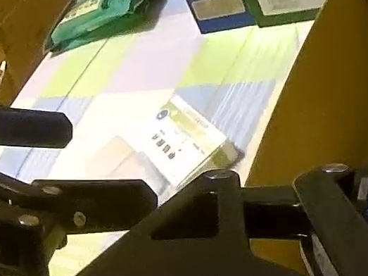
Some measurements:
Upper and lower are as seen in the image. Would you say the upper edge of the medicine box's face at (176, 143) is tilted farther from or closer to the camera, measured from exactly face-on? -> Farther.
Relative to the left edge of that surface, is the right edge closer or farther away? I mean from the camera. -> Closer.
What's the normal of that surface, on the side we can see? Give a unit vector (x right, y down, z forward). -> (-0.46, -0.68, -0.57)
